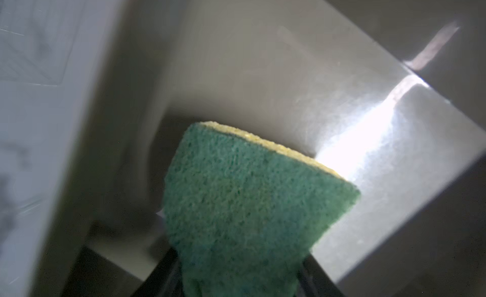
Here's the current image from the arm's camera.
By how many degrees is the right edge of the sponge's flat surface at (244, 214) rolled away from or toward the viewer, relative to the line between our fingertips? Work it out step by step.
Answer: Normal (right, down, forward): x=-0.01, y=0.19, z=-0.98
Line between the fingertips: x=1.00, y=0.00, z=0.02
Result: toward by 2 deg
